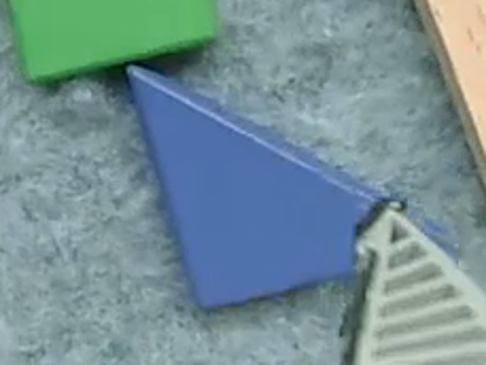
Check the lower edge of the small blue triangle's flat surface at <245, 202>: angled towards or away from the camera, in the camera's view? away
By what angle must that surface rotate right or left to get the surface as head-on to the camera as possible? turn it left by 7°
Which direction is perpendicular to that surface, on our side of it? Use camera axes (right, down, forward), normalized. (0.11, 0.26, -0.96)
